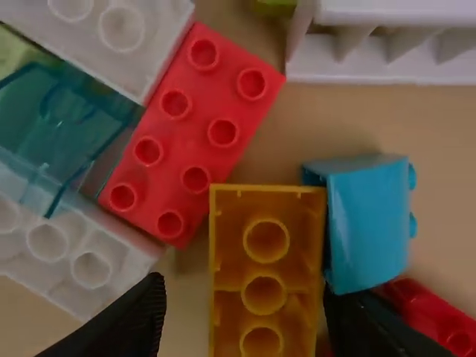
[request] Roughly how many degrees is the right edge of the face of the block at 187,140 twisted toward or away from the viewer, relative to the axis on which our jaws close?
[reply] away from the viewer by 3°
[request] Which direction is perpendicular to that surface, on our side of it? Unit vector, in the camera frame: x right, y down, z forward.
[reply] x=0.02, y=0.12, z=-0.99
